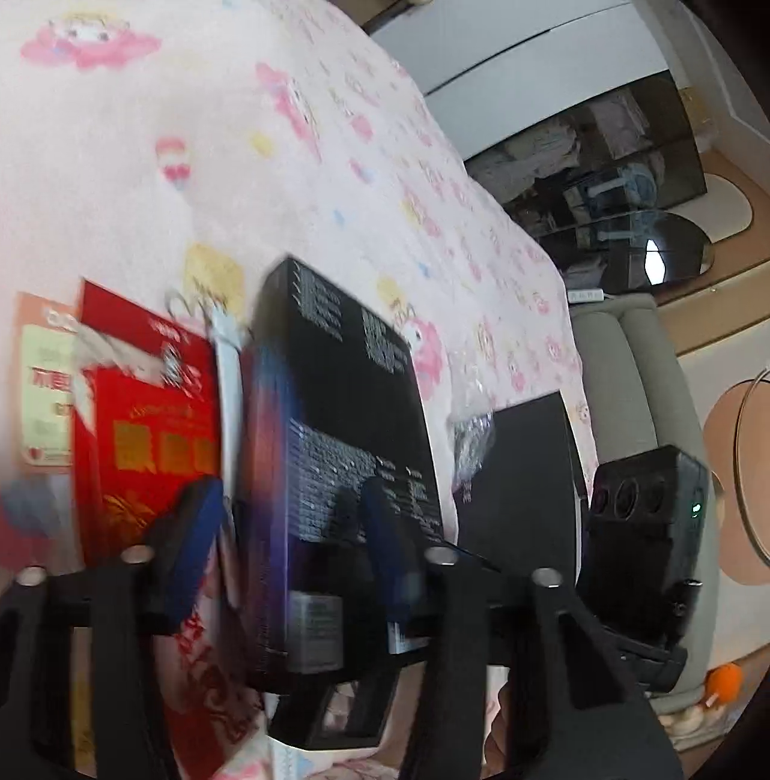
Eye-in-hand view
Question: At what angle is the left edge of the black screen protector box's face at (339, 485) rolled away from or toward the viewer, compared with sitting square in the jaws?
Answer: toward the viewer by 37°

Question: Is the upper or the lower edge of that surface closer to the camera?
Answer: the lower edge

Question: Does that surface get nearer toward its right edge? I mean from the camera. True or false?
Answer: false

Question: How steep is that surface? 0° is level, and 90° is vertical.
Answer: 12°

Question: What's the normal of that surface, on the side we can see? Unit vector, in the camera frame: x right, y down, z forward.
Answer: (0.77, -0.39, -0.51)

